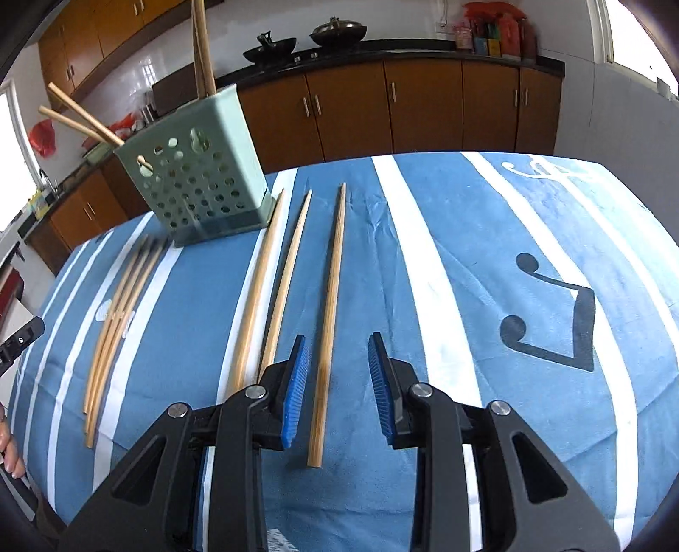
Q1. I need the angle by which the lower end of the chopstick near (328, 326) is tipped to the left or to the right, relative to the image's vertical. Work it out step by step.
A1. Ends: lower (314, 467); upper (344, 183)
Result: 6° left.

